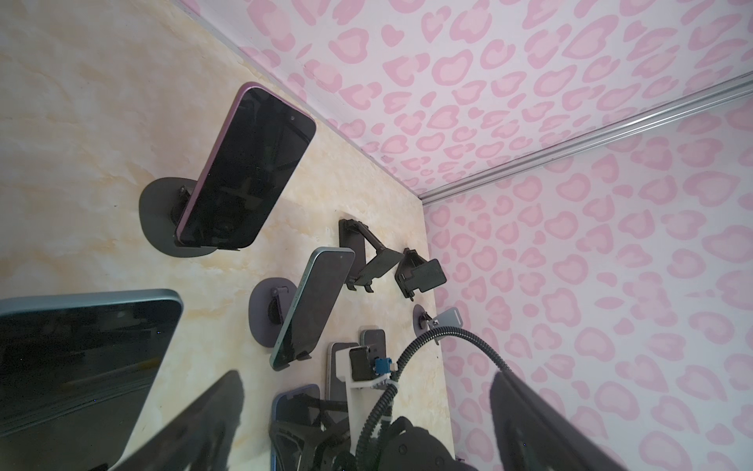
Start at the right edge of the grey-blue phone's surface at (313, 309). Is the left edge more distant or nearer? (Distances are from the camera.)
nearer
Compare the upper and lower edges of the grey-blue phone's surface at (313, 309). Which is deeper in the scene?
lower
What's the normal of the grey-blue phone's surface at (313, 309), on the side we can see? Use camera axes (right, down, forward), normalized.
(0.75, 0.45, -0.48)
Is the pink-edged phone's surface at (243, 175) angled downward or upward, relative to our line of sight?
down
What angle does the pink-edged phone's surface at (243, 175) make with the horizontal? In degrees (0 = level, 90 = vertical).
55 deg
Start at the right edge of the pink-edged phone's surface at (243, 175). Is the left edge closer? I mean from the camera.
yes
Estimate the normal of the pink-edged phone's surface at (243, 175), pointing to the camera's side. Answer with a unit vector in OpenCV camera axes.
(0.60, 0.66, -0.45)
